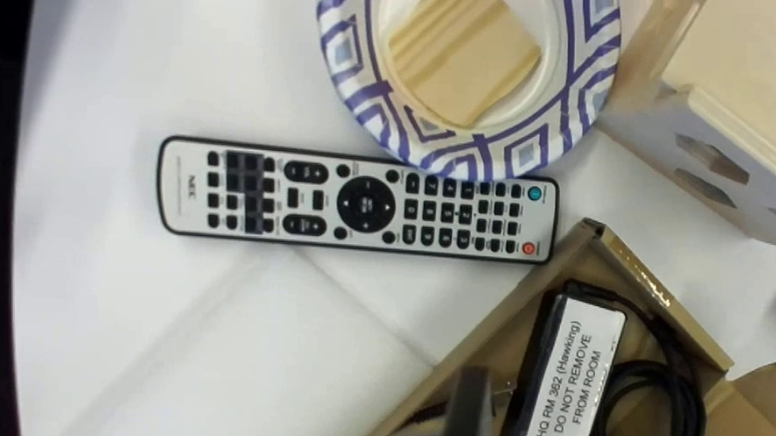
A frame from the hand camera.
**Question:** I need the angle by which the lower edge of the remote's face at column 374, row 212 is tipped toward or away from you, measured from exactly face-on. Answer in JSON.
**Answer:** {"direction": "away", "degrees": 5}

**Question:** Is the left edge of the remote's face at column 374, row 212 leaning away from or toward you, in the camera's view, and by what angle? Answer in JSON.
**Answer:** {"direction": "away", "degrees": 2}

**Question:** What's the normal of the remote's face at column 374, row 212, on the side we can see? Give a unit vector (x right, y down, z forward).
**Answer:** x=-0.01, y=0.09, z=-1.00

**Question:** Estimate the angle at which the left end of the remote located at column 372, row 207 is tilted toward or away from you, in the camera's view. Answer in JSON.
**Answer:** {"direction": "away", "degrees": 2}

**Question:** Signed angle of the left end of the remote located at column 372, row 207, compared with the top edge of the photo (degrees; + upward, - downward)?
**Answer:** 7

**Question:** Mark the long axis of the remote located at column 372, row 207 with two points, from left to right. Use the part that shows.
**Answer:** column 157, row 179 and column 556, row 230

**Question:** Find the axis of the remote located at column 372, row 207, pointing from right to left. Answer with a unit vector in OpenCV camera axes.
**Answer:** x=-0.99, y=-0.11, z=0.00

